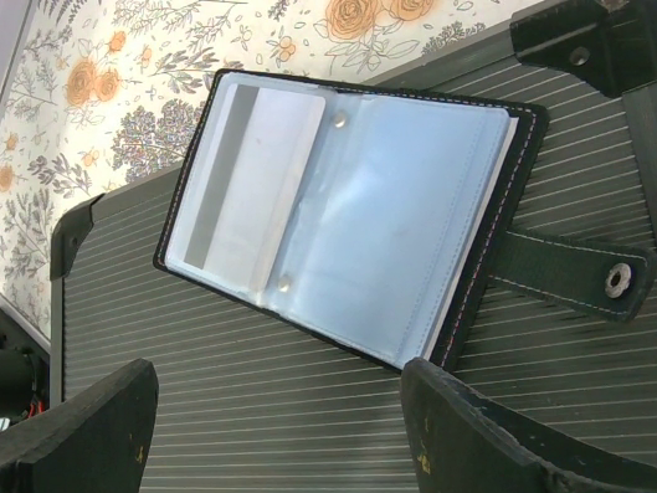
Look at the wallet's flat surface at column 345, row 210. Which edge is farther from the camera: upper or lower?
upper
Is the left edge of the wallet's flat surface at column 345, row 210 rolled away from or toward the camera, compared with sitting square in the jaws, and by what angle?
31° away
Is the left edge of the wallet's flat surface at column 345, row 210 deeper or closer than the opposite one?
deeper
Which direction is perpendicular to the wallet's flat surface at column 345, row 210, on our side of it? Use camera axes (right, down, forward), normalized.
x=-0.45, y=-0.17, z=-0.88
